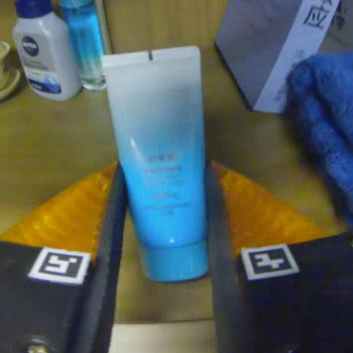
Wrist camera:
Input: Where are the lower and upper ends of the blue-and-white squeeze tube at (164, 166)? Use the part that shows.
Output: (178, 282) and (152, 48)
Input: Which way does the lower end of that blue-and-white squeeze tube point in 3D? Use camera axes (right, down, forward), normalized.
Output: x=0.08, y=0.90, z=0.42
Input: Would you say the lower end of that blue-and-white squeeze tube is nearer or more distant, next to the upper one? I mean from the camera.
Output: More distant
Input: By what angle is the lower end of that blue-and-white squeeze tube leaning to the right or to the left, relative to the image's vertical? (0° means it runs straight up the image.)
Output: To the right by 6°
